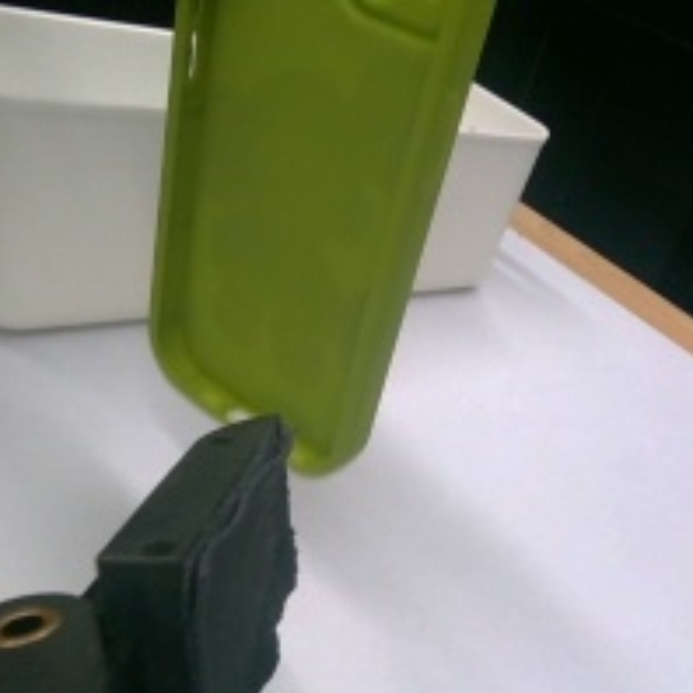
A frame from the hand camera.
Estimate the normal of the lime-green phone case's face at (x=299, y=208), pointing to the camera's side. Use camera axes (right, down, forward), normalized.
x=-0.64, y=0.25, z=-0.72
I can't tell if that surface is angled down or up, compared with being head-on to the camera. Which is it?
Down
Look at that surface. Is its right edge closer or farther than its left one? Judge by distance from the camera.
Closer
